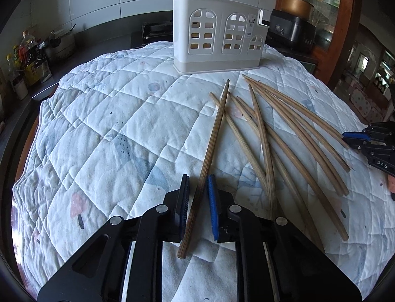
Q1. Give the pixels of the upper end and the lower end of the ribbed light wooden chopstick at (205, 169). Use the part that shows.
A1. (228, 79) and (180, 258)

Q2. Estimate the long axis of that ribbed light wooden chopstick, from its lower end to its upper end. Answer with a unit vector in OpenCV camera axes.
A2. (0.26, -0.80, 0.54)

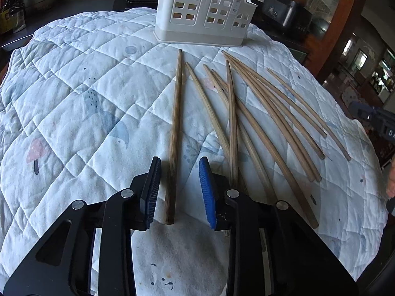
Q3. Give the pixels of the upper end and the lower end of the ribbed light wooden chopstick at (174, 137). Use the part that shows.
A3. (181, 49) and (168, 224)

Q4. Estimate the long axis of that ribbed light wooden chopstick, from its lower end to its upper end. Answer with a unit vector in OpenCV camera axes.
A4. (-0.02, -0.87, 0.49)

